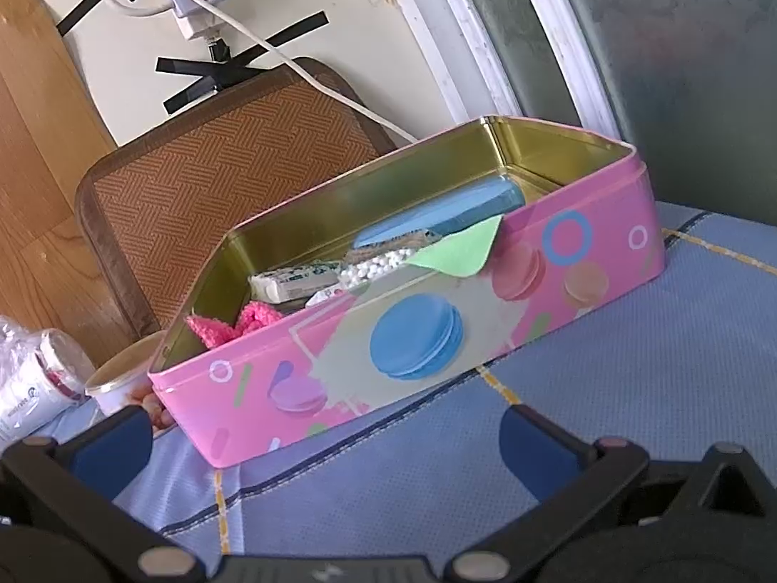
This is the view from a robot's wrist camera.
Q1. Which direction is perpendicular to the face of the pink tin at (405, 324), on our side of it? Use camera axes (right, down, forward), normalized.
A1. x=0.11, y=0.37, z=-0.92

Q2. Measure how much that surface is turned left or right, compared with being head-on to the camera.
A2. 9° right

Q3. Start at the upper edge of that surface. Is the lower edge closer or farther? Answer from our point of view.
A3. Farther

